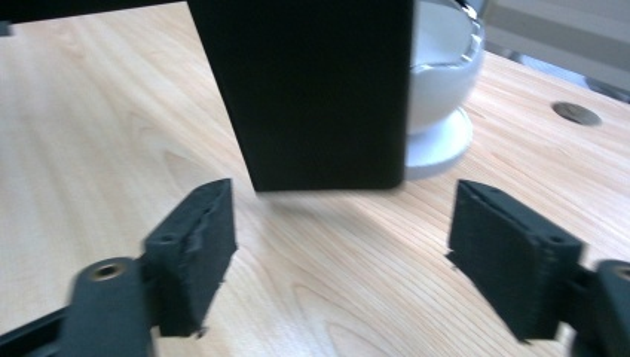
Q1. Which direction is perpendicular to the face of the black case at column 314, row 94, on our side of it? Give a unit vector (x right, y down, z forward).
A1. [-0.08, 0.64, -0.76]

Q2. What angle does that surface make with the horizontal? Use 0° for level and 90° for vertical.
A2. 87 degrees

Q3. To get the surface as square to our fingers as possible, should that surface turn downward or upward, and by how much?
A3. turn it 22 degrees up

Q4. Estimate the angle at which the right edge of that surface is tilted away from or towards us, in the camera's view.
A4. 5 degrees towards

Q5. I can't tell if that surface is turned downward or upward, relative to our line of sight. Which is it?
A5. down

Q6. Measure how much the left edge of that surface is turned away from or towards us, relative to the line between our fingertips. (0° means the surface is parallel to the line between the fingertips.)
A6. 4 degrees away

